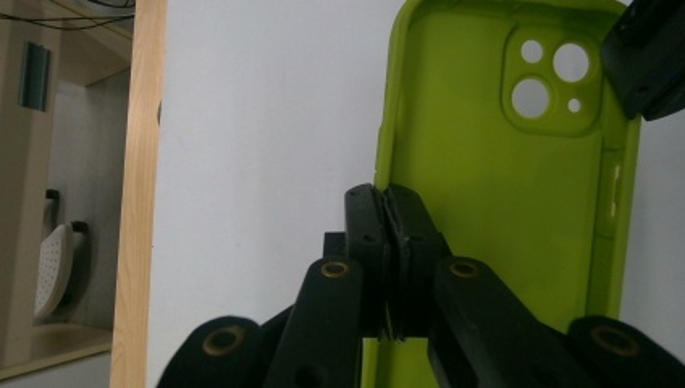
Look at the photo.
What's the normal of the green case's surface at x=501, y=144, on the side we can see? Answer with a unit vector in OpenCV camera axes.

[0.00, 0.03, -1.00]

